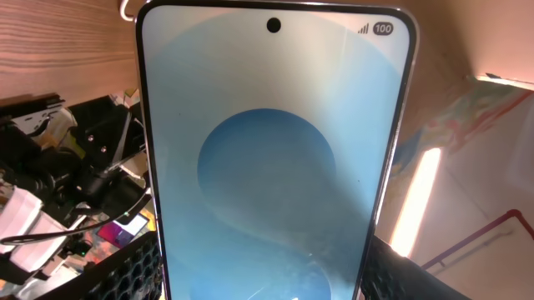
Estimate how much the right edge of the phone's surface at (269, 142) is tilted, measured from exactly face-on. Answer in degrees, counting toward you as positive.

2

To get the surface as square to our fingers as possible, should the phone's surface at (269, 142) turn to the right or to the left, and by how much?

turn it 2° right

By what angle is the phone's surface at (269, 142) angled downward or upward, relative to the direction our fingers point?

6° up

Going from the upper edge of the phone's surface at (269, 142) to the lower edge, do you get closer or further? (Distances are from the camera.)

further

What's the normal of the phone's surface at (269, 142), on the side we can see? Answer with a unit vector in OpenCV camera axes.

[-0.04, 0.34, -0.94]

